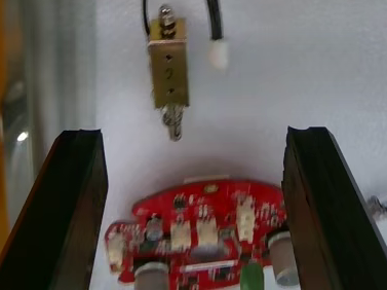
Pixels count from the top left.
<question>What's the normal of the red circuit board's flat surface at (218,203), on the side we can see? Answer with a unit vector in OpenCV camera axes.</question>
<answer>[0.12, 0.80, -0.59]</answer>
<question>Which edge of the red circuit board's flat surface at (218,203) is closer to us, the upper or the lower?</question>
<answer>The upper edge</answer>
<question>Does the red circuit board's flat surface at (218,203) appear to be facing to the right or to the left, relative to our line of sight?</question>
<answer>To the right</answer>
